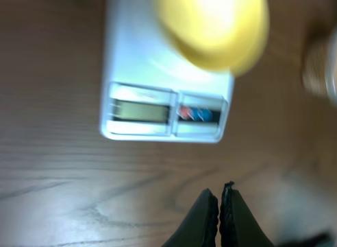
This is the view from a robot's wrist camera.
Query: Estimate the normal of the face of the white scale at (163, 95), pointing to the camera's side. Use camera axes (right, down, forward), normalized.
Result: (0.34, 0.28, -0.90)
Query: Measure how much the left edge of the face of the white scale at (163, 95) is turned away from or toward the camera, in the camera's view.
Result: 19 degrees toward the camera
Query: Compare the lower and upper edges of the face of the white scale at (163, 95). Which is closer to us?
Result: The upper edge
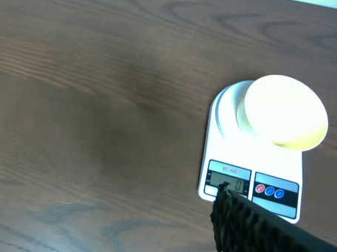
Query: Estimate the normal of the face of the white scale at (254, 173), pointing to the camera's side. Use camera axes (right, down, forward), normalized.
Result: (0.24, -0.22, -0.94)
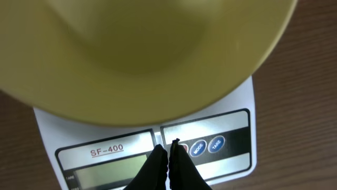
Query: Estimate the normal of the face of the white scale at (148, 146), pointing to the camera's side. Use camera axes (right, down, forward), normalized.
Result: (0.13, 0.23, -0.97)
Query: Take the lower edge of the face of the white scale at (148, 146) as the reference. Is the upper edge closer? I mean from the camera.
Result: Yes
